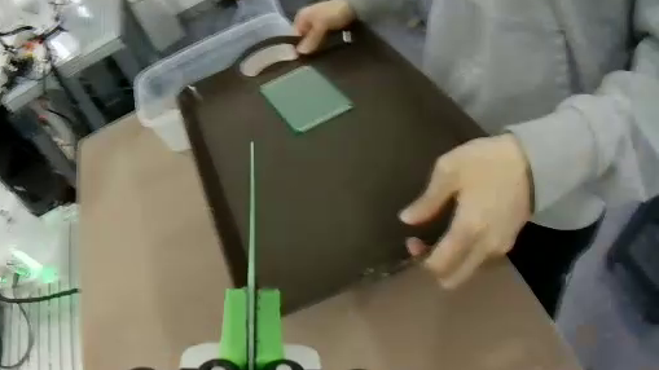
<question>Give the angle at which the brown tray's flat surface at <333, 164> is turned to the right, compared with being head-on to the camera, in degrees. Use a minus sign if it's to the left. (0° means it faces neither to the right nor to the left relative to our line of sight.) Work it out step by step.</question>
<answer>Normal (right, down, forward): (-0.19, -0.62, -0.76)
Result: -14</answer>
